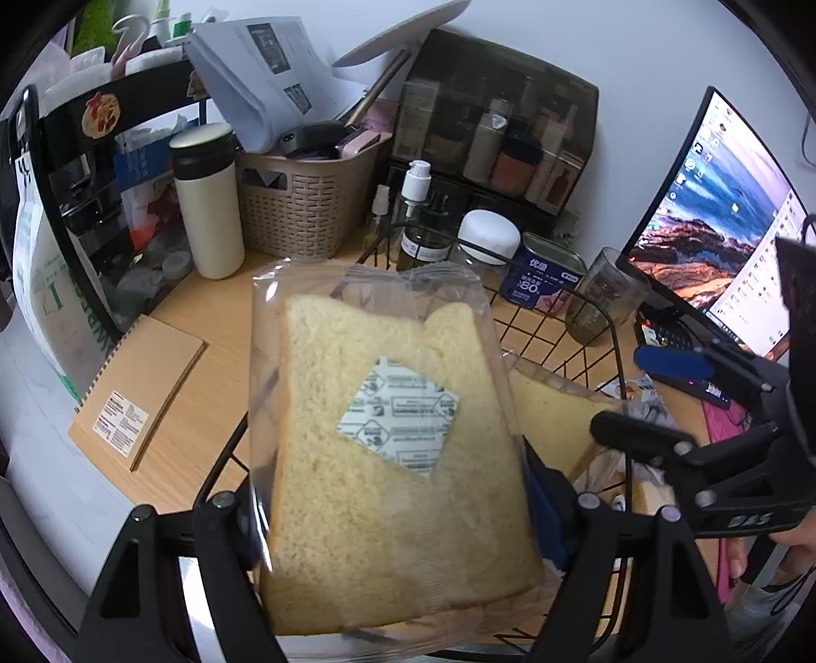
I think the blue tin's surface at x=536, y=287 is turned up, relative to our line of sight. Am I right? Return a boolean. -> false
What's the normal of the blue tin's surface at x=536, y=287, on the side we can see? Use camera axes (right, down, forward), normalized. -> [-0.22, 0.70, -0.68]
